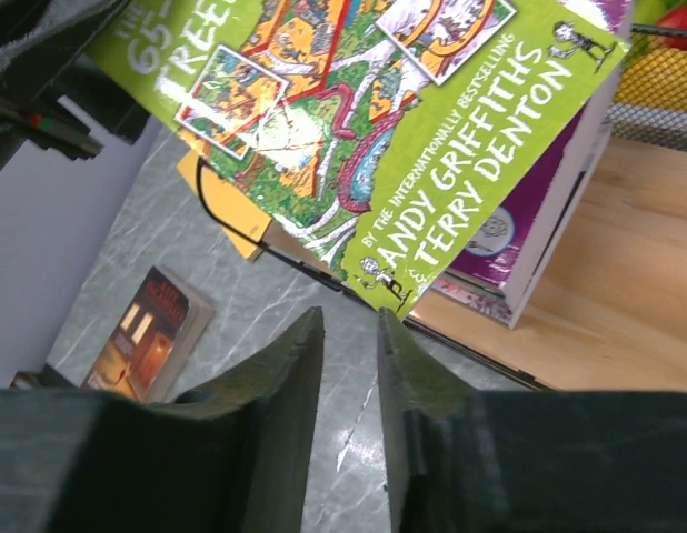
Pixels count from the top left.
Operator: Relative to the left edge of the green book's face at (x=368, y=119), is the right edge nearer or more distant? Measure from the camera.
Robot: Nearer
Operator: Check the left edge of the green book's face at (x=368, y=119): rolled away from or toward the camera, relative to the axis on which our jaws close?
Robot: Away
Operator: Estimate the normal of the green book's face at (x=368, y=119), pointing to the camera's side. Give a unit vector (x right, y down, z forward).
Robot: x=-0.32, y=-0.02, z=-0.95
